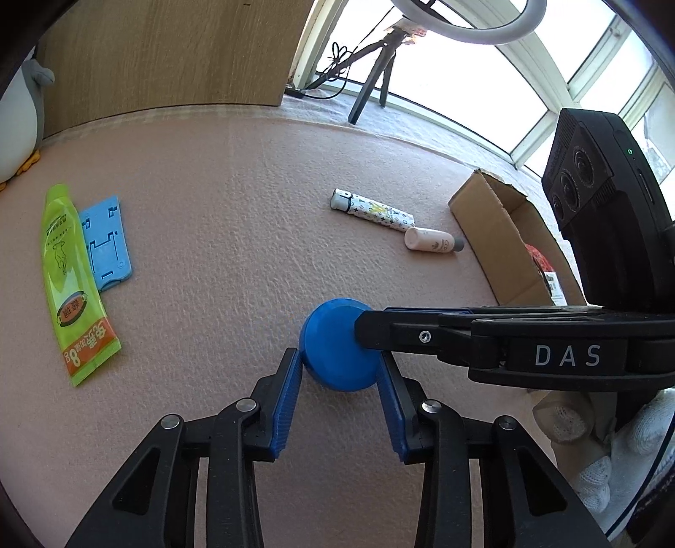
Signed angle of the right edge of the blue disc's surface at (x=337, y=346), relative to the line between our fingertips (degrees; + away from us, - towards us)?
5
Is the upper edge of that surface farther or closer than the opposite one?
Farther.
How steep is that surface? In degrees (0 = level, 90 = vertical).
17°.
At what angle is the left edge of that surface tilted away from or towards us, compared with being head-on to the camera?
Towards us by 5°.
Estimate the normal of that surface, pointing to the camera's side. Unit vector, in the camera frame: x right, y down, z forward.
x=0.09, y=-0.45, z=-0.89
